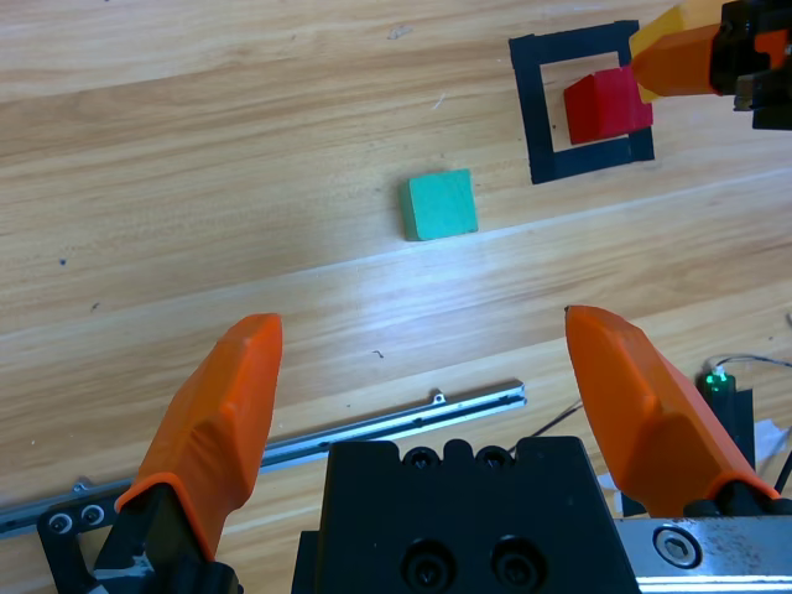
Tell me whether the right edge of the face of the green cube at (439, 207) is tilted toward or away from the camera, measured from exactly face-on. away from the camera
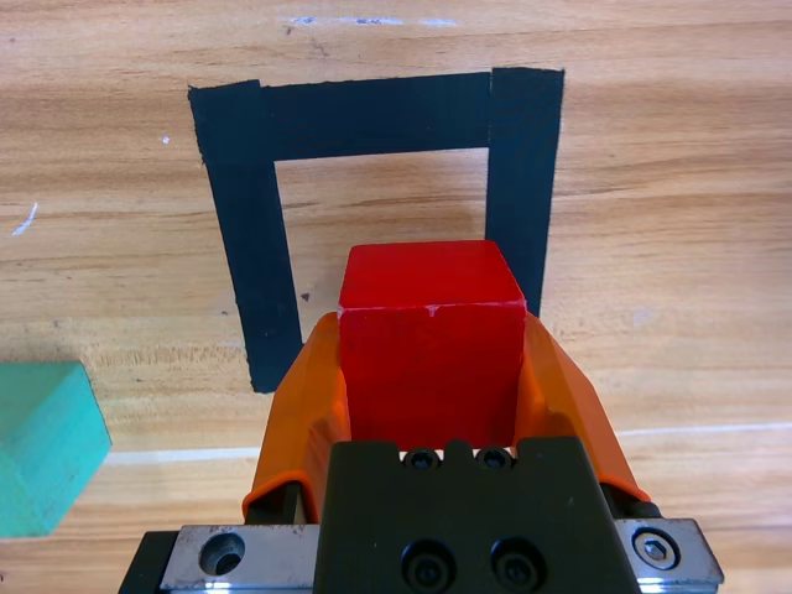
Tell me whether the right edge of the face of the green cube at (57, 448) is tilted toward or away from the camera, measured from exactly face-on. away from the camera
